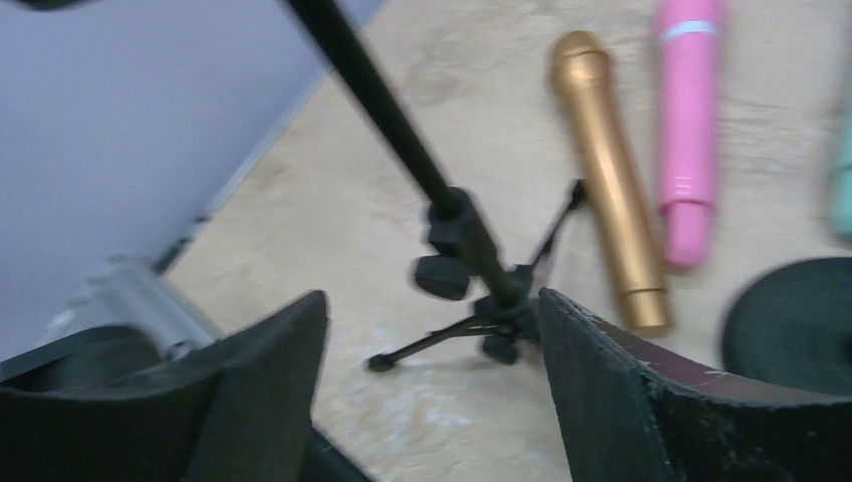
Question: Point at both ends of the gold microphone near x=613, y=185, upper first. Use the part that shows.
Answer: x=570, y=32 and x=653, y=336

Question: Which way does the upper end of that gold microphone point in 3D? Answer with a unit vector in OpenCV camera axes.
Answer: [-0.04, -0.89, 0.45]

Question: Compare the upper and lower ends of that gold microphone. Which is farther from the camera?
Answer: Upper

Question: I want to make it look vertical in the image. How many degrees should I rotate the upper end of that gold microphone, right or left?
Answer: Turn it right by 15°

